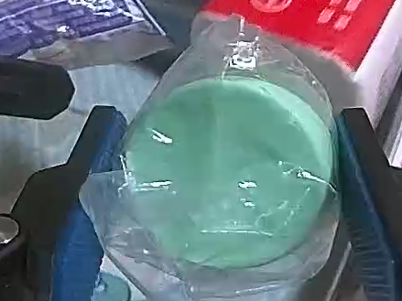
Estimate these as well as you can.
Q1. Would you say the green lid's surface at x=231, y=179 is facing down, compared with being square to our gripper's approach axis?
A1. no

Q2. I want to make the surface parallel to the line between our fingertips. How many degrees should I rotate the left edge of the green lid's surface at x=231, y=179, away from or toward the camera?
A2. turn it 1 degree away from the camera

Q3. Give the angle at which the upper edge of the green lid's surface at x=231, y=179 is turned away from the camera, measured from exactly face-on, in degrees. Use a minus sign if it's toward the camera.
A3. 9

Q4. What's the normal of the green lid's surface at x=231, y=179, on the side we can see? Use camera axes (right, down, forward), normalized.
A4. (-0.03, -0.20, -0.98)

